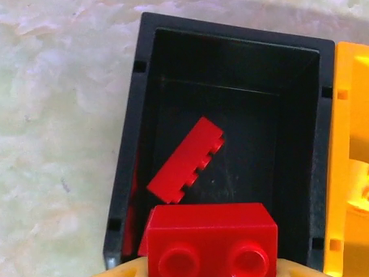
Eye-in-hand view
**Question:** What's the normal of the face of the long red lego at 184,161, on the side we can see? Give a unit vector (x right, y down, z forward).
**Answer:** x=0.03, y=-0.19, z=-0.98

